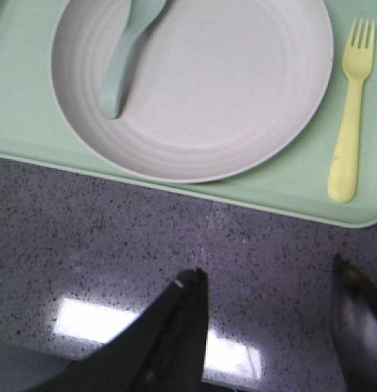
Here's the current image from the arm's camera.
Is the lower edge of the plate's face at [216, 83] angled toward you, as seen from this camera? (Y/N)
Y
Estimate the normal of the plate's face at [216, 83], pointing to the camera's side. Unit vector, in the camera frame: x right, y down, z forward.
(-0.19, -0.21, -0.96)
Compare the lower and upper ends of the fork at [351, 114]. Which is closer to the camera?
the lower end
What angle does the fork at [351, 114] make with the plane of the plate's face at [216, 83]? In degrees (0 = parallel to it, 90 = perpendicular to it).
3 degrees
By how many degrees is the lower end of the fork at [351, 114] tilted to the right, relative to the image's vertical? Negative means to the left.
-7
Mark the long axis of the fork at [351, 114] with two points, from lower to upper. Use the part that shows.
[340, 202] and [364, 18]
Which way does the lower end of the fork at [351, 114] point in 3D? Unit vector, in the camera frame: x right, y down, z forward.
(-0.22, 0.95, -0.22)
